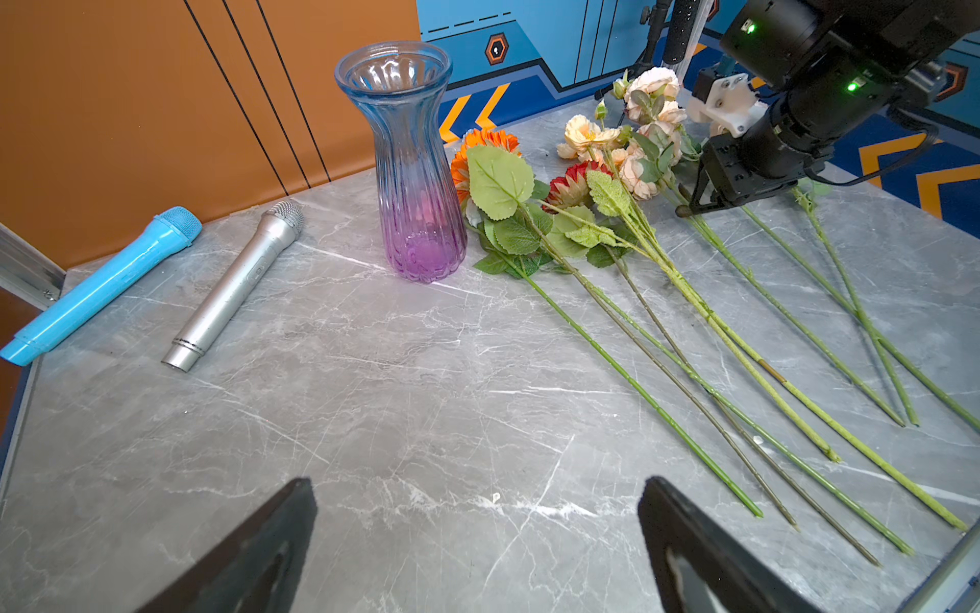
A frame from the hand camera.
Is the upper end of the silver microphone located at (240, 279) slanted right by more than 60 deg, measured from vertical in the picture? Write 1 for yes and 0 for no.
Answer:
0
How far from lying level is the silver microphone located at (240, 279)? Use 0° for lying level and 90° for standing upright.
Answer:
4 deg
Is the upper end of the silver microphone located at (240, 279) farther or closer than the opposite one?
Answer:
Farther
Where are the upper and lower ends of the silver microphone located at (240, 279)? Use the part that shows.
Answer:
(296, 203) and (175, 367)
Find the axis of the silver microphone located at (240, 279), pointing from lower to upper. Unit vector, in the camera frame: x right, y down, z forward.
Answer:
[0.25, -0.82, 0.51]
